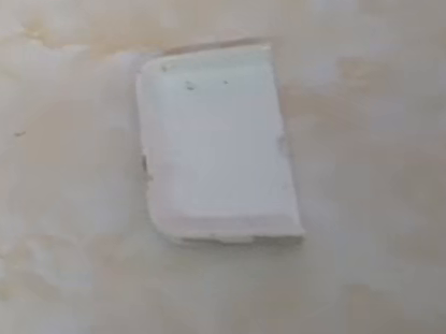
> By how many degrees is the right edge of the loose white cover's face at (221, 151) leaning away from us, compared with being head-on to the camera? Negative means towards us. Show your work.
Normal (right, down, forward): [0.00, -0.39, -0.92]
Result: 0
